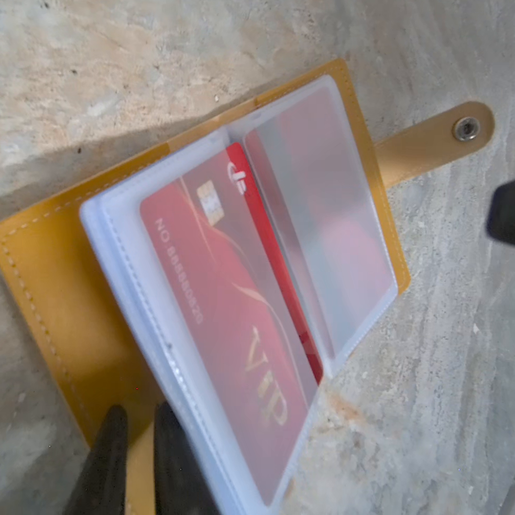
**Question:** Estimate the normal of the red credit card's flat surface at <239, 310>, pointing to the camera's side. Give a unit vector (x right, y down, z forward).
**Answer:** x=0.85, y=-0.11, z=-0.52

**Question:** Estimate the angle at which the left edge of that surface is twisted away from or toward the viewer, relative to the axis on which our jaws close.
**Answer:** 39° toward the viewer.

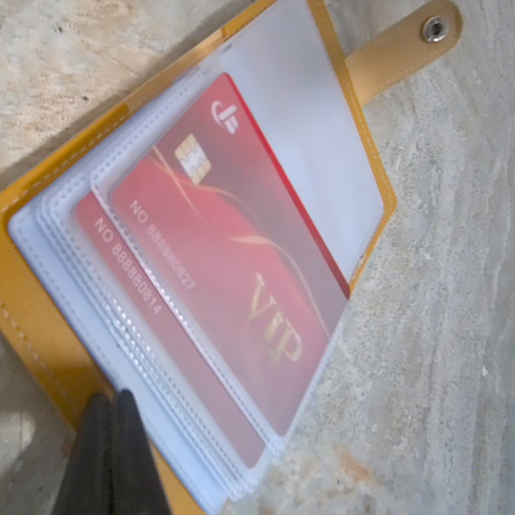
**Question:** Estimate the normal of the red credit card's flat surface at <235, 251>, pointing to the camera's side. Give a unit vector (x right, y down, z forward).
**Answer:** x=0.79, y=0.00, z=-0.61

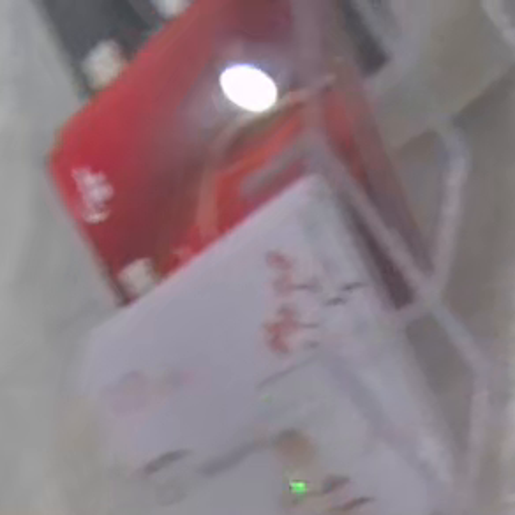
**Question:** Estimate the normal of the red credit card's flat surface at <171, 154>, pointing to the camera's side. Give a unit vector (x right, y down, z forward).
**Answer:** x=-0.67, y=0.31, z=-0.67

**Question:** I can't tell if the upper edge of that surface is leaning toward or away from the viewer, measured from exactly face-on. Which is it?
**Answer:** Toward the viewer.

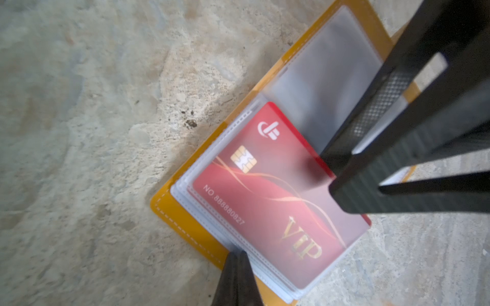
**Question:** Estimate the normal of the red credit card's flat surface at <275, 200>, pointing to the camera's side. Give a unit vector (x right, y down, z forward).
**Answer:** x=0.13, y=0.03, z=-0.99

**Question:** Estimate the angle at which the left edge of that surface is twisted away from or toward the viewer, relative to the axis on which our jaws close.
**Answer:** 4° toward the viewer.

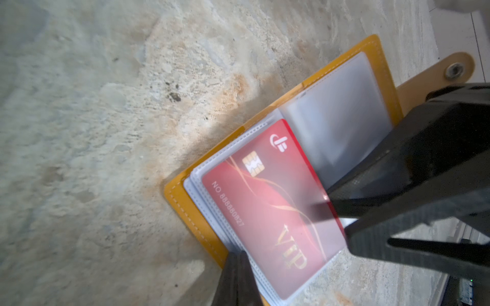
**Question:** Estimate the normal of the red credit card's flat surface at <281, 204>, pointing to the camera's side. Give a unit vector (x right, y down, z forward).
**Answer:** x=0.25, y=0.01, z=-0.97

